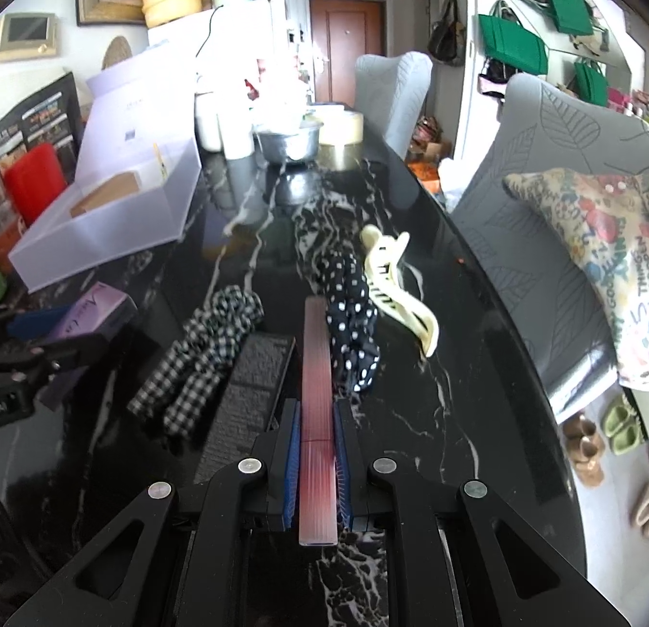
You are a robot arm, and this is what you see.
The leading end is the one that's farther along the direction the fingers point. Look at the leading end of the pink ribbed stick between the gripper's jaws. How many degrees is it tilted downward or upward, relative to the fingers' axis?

Upward by 31 degrees.

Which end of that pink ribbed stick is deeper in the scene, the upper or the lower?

The upper end.

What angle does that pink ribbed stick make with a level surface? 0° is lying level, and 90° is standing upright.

4 degrees.

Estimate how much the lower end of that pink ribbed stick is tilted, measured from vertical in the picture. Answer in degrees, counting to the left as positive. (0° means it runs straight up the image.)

0

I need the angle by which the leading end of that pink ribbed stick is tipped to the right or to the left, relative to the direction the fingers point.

0 degrees.

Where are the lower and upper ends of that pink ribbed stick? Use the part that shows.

315,545 and 317,296

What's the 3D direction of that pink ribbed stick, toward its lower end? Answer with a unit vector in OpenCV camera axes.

x=0.01, y=0.68, z=-0.73

